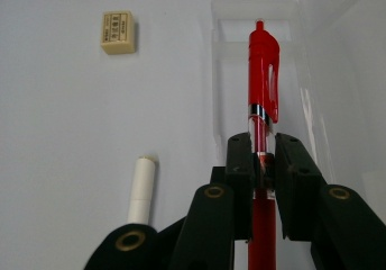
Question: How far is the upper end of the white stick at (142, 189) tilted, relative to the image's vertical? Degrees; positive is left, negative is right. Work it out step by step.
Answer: Ends: upper (147, 156); lower (137, 223)
Result: -8

